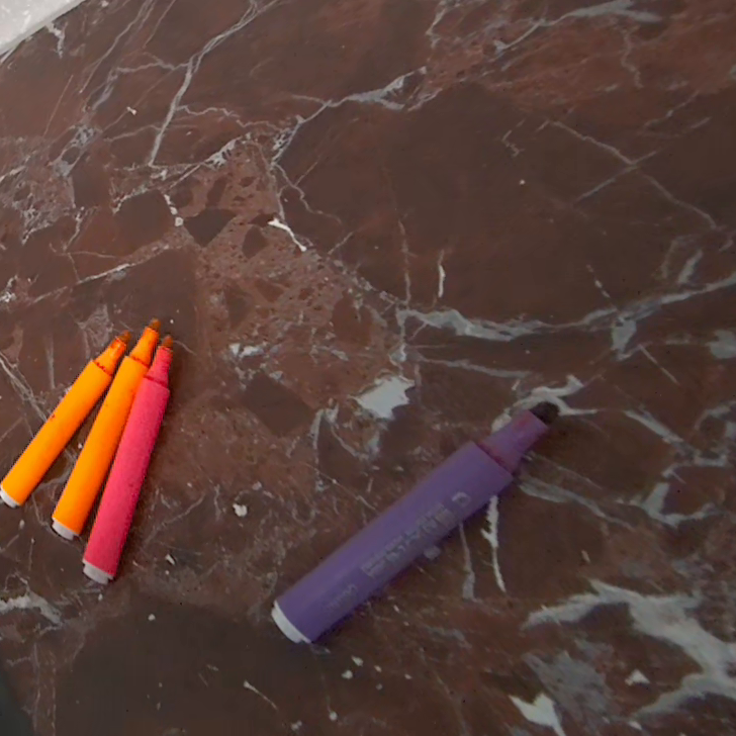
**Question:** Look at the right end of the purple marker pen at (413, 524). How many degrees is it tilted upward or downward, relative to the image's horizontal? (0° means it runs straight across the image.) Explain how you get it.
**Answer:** Ends: right (556, 406); left (281, 632)
Result: Up by 39°

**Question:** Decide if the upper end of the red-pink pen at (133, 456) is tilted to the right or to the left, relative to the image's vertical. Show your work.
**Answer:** Ends: upper (170, 339); lower (94, 581)
Result: Right

